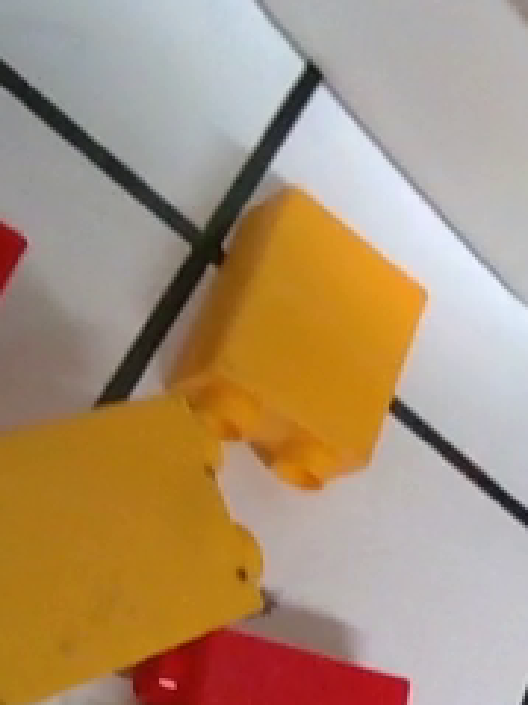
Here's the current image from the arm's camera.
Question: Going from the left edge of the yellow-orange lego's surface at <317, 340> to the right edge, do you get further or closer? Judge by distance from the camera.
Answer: further

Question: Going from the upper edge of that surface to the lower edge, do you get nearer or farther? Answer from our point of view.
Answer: nearer

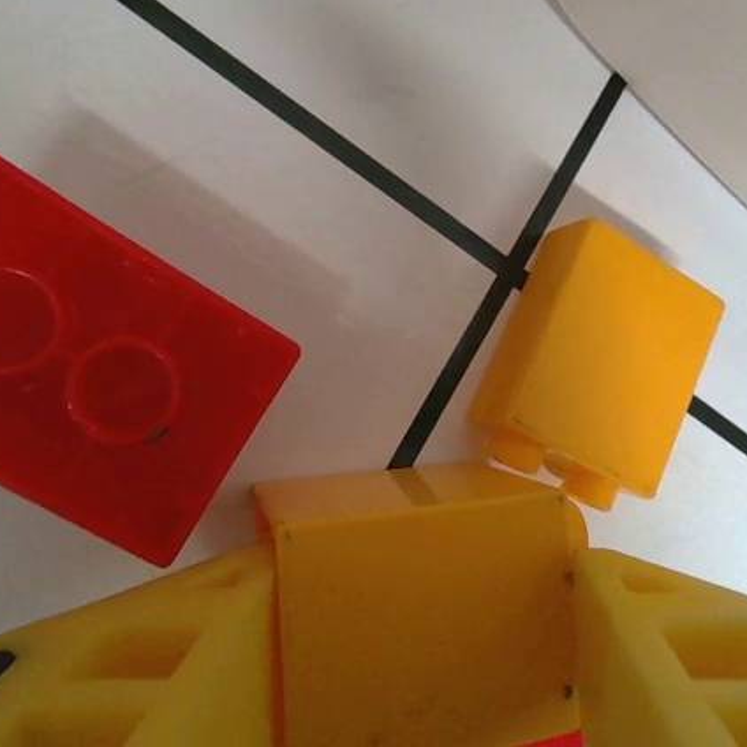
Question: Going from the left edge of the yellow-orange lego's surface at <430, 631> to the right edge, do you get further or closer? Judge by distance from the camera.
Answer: further

